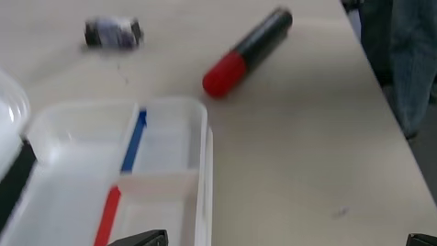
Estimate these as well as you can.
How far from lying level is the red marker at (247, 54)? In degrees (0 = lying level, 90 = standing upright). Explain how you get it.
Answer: Ends: left (207, 92); right (290, 12)
Axis, right to left (right, down, forward): [-0.49, 0.53, -0.69]
Up: [-0.01, -0.84, -0.55]
Result: 3 degrees
